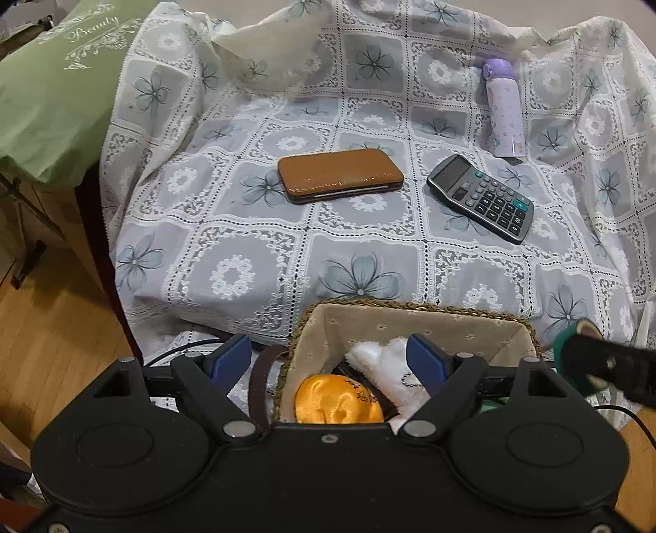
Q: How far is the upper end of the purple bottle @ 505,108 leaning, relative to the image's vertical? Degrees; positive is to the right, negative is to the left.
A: -6
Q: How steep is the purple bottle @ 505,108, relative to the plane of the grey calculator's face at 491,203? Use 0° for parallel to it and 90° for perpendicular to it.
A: 57 degrees.
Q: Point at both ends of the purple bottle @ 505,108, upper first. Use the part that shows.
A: 498,58 and 508,159
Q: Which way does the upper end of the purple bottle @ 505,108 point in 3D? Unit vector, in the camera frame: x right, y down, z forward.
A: [-0.09, -0.94, -0.33]
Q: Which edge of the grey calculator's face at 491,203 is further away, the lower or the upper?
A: The upper edge.
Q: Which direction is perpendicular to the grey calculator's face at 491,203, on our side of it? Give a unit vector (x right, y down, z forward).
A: [0.06, -0.62, -0.78]
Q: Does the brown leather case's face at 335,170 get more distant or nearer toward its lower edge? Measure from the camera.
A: Nearer.
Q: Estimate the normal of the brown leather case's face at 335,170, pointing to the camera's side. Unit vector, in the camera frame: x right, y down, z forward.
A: [0.07, -0.59, -0.80]
